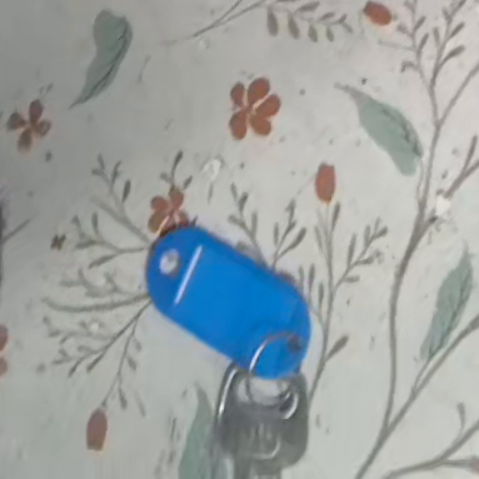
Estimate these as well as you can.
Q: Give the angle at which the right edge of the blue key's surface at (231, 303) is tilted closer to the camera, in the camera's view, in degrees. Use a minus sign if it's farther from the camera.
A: 4
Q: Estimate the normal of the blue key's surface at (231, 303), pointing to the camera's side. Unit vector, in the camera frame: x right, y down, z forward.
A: x=-0.07, y=-0.01, z=-1.00
